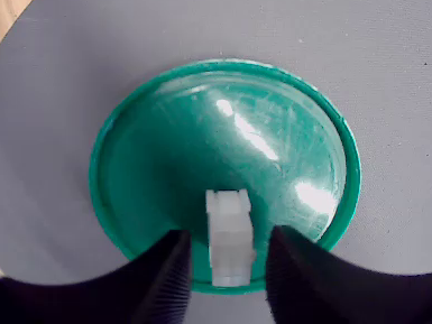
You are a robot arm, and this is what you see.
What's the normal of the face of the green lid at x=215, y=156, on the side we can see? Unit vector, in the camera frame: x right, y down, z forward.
[-0.01, 0.27, -0.96]
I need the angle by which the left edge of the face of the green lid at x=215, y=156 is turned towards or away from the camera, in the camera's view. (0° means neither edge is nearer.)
0°.
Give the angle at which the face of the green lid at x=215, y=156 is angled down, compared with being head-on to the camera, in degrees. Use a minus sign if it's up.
15
